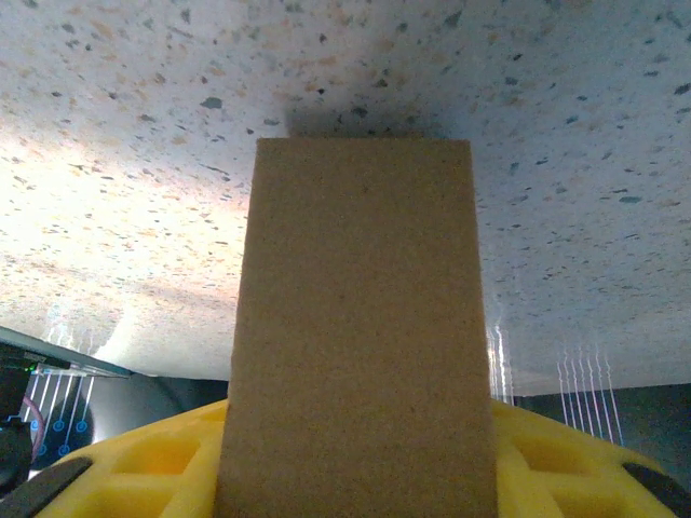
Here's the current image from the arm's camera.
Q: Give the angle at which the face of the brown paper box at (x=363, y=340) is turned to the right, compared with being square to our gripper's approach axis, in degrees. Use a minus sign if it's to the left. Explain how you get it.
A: Normal (right, down, forward): [0.00, -0.24, -0.97]
Fingers: [0.02, -0.46, 0.89]
Result: 2
